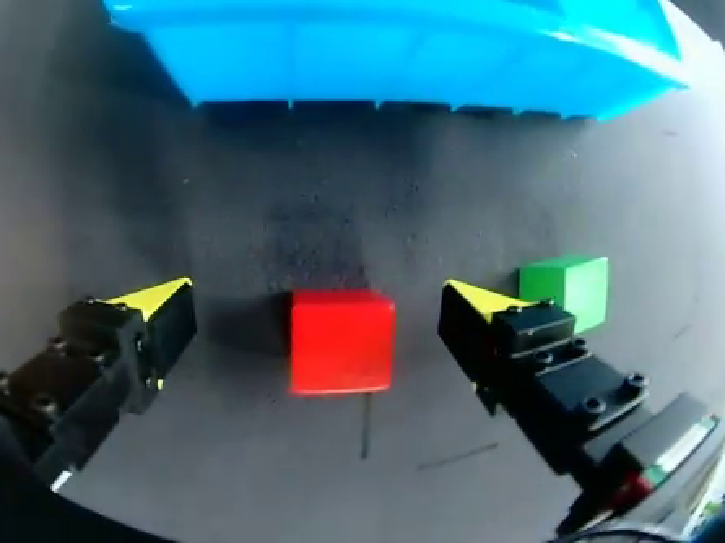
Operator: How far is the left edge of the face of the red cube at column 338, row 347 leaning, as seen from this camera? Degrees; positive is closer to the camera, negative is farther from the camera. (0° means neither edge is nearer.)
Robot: 10
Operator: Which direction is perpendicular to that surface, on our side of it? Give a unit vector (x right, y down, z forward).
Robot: x=0.23, y=0.06, z=-0.97
